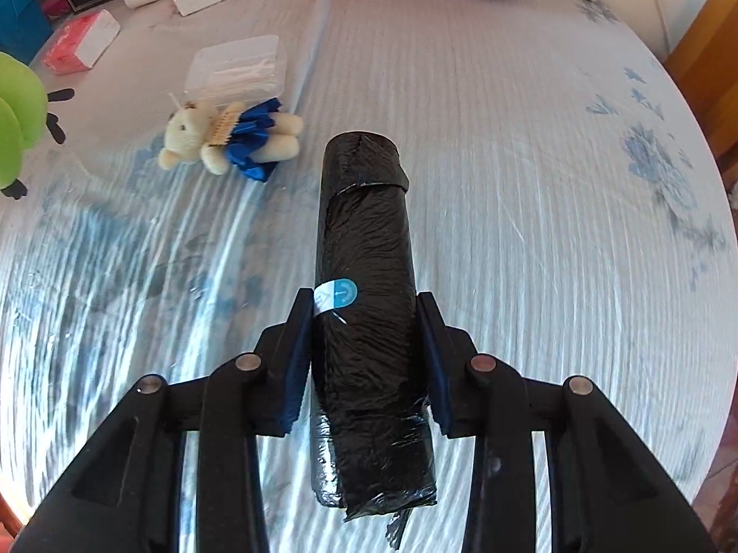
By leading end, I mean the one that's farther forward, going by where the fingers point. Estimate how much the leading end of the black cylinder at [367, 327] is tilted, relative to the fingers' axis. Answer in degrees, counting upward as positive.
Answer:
42
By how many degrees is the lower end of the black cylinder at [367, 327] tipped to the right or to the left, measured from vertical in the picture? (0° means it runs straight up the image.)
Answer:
to the right by 1 deg
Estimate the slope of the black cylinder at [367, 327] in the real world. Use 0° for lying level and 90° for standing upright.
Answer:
12 deg
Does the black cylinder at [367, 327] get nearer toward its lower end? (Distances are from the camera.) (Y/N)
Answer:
Y
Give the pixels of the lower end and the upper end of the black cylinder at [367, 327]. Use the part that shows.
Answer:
[371, 518] and [361, 132]
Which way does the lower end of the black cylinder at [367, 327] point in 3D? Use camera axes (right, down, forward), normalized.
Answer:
(0.03, 0.92, -0.38)
